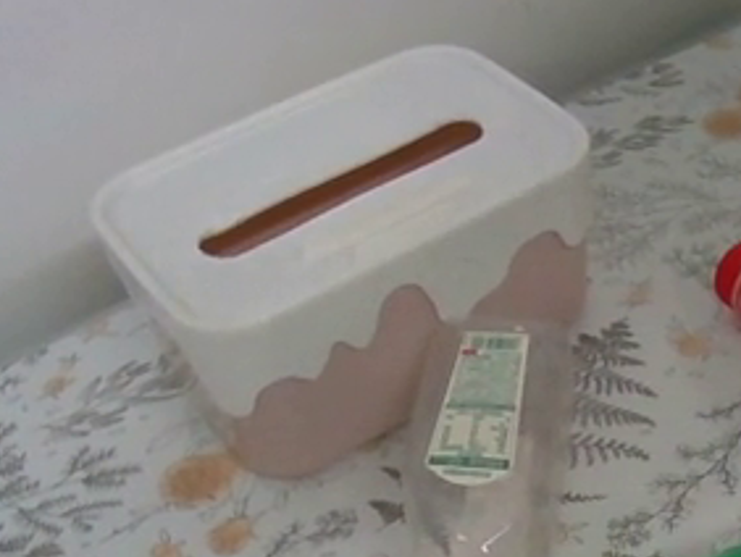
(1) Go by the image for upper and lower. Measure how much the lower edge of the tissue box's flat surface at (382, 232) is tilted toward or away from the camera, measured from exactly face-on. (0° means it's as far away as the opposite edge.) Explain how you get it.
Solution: Normal (right, down, forward): [-0.18, -0.78, -0.60]
Result: 55 deg toward the camera
